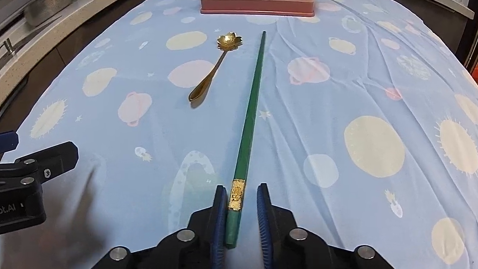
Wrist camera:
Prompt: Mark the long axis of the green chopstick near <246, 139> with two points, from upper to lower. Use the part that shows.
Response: <264, 31> and <228, 248>

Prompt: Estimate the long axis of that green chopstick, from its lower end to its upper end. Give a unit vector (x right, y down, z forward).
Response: x=0.15, y=-0.76, z=0.63

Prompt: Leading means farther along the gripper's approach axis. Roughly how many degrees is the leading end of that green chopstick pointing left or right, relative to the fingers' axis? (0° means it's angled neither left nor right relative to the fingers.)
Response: right by 10°

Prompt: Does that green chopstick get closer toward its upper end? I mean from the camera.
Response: no

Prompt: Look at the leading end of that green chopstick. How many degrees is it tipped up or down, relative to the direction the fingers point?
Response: up by 36°

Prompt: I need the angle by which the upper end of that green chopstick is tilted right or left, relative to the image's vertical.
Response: right by 10°

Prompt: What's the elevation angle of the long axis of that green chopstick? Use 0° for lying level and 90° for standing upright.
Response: 1°

